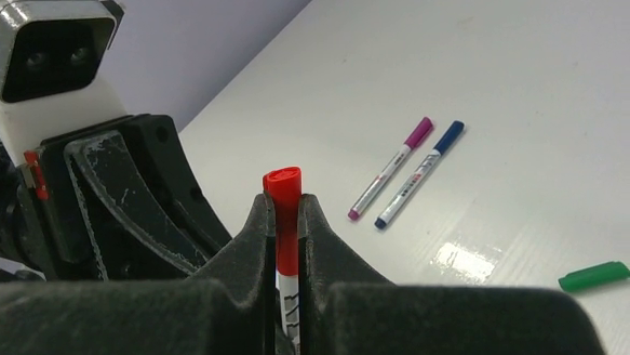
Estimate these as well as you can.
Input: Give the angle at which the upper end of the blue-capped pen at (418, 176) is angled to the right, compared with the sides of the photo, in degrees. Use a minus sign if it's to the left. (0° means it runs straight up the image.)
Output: 38
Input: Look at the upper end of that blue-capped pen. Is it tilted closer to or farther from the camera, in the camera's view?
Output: Farther from the camera.
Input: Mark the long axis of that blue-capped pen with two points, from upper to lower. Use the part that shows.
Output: (461, 121) and (377, 228)
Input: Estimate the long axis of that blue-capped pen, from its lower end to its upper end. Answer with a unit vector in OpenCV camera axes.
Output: (0.64, -0.74, 0.22)
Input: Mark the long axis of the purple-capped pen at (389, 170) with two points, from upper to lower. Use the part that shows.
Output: (430, 120) and (350, 218)
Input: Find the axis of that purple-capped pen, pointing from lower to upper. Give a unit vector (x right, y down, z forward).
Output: (0.64, -0.74, 0.21)
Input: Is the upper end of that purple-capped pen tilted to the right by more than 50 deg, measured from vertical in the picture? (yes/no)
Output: No.
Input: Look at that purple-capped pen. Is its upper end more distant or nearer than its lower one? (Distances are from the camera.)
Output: More distant.
